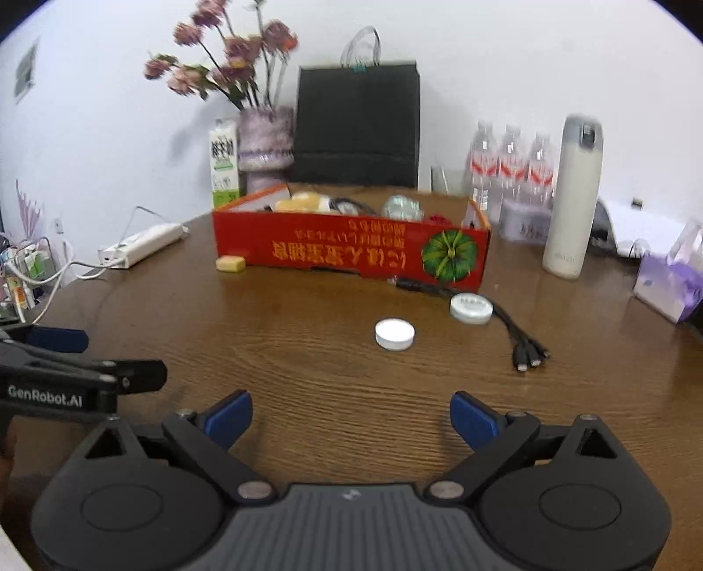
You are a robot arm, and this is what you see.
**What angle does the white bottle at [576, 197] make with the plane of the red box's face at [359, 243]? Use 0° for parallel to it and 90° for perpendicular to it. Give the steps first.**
Ends: lower [557, 275]; upper [586, 117]
Axis, upper to lower (right, down, forward): [-0.03, 0.90, 0.43]
Other normal: [-0.25, 0.45, -0.86]
Result: 2 degrees

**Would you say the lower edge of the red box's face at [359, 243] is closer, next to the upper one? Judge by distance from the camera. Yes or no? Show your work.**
Normal (right, down, forward): [-0.25, 0.45, -0.86]
Result: no

